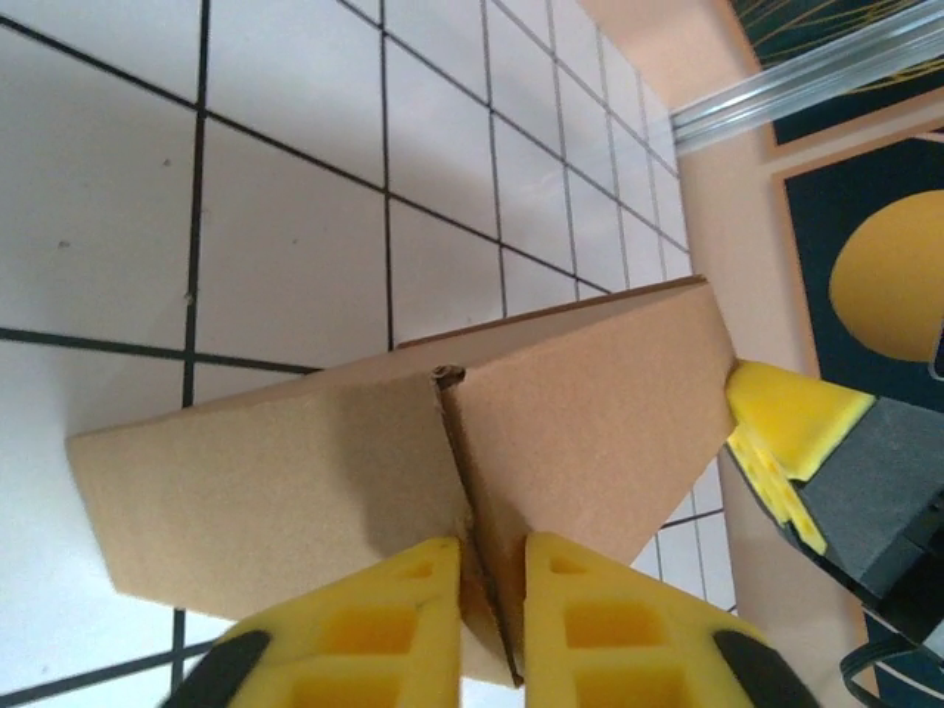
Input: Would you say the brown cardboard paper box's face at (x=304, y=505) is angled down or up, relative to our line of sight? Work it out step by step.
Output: Normal (right, down, forward): [-0.57, 0.20, -0.80]
Result: down
